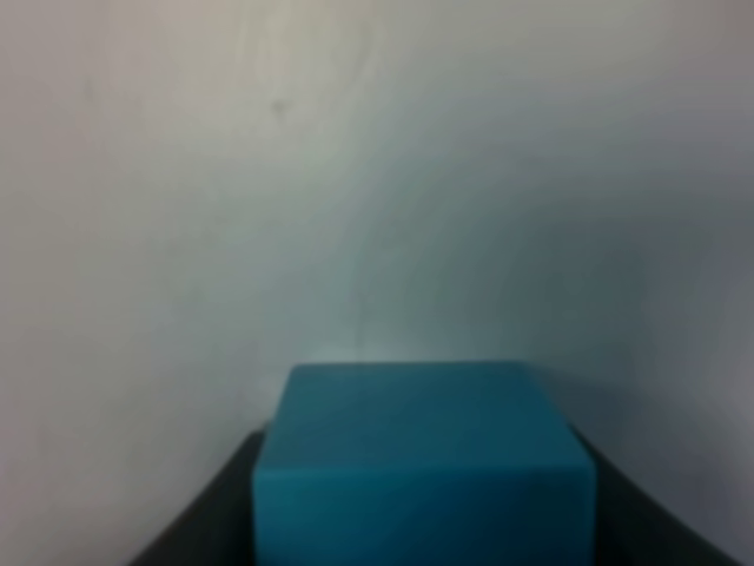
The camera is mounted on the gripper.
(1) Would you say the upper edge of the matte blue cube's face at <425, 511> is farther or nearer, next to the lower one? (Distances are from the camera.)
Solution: Nearer.
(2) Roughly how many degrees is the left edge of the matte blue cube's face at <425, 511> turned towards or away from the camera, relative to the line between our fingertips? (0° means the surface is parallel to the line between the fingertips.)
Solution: 1 degree towards the camera.
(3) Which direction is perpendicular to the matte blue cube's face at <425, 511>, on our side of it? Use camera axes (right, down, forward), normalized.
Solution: [0.04, 0.15, -0.99]
